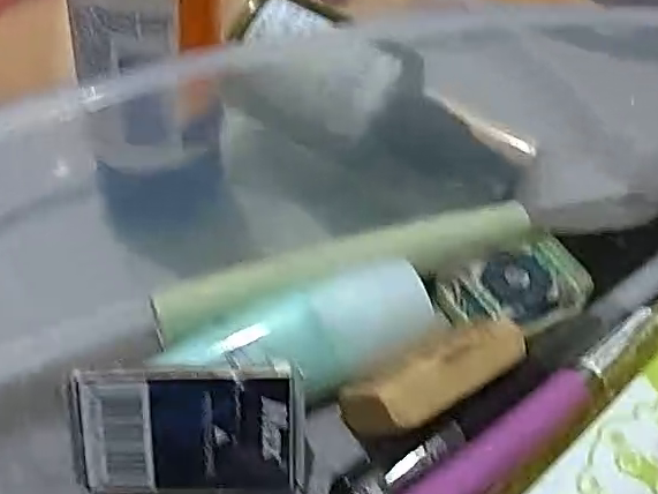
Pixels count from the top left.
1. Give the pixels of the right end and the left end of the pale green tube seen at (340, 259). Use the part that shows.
(529, 219) and (152, 309)
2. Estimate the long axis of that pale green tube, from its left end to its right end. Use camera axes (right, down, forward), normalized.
[0.92, -0.21, 0.34]
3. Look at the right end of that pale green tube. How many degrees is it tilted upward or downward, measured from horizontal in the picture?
13 degrees up
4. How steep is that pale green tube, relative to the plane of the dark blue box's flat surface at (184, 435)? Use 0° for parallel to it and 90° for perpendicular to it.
18 degrees
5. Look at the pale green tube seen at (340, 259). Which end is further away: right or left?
right
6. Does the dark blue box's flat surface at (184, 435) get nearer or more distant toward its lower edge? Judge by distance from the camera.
more distant
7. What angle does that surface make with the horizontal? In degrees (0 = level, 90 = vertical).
53 degrees
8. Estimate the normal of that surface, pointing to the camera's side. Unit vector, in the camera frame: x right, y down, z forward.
[0.06, 0.12, -0.99]
